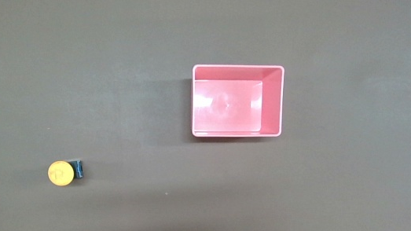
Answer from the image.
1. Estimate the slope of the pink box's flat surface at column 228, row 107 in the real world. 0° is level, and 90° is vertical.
0 deg
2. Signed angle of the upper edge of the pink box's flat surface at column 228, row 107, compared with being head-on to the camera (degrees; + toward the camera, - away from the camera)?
-6
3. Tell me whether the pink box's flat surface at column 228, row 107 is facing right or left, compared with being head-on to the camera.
right
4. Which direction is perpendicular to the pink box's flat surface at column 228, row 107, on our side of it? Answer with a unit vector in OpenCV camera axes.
(0.18, -0.08, -0.98)
